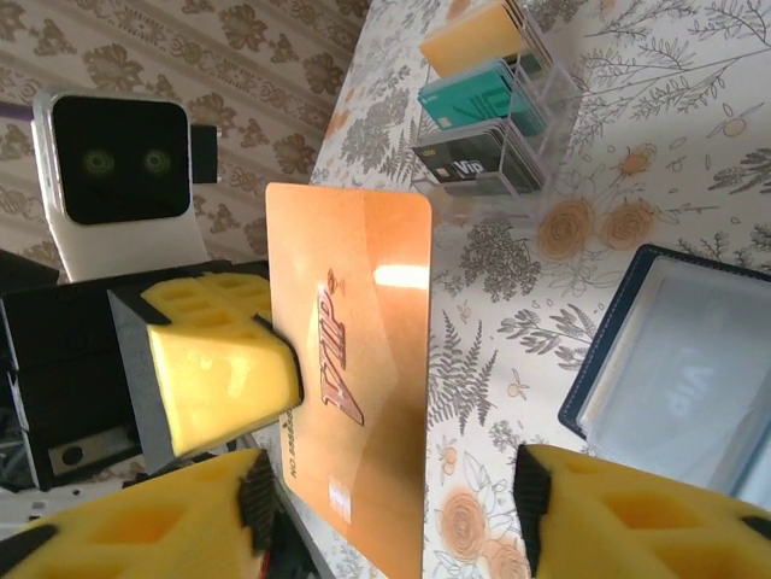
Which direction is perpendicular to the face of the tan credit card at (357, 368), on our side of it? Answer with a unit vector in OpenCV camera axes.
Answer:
(-0.72, 0.17, -0.67)
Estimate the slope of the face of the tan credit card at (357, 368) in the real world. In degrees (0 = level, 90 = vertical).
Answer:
28 degrees
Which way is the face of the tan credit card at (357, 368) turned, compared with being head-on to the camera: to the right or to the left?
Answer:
to the left
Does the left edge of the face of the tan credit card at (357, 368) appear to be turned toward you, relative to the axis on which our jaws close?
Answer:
no
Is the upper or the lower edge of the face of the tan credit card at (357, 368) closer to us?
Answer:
the upper edge
